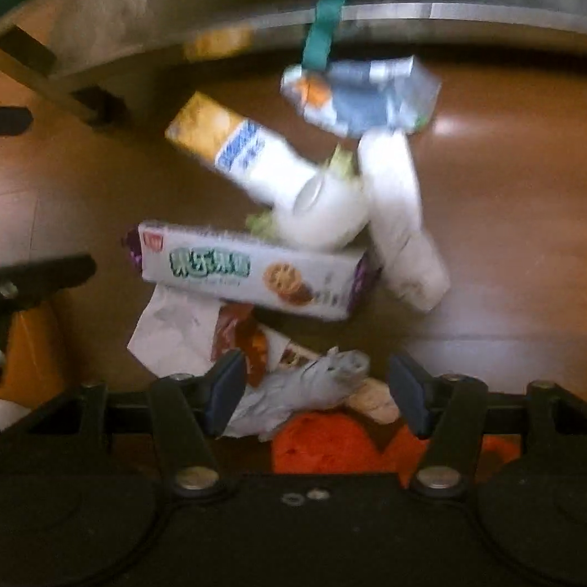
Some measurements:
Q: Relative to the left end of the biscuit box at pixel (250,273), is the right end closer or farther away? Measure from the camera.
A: closer
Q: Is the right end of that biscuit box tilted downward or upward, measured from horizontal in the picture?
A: down
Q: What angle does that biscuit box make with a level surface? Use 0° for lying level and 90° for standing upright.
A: 3 degrees
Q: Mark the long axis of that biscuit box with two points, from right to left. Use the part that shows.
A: (370,300) and (132,244)
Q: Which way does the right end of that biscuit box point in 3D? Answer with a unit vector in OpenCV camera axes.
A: (0.95, 0.22, -0.20)
